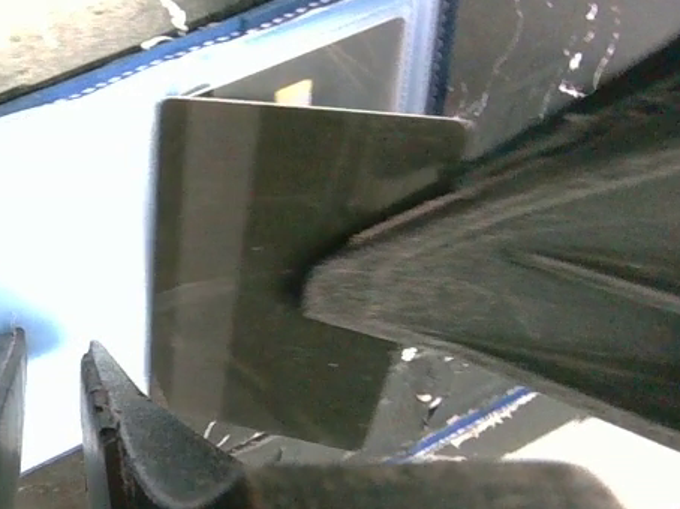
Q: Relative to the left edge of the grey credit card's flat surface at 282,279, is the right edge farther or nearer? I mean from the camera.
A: Nearer.
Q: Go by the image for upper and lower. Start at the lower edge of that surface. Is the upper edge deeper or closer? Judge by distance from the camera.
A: Closer.
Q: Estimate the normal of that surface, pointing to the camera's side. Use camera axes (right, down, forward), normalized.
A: x=-0.09, y=0.50, z=-0.86
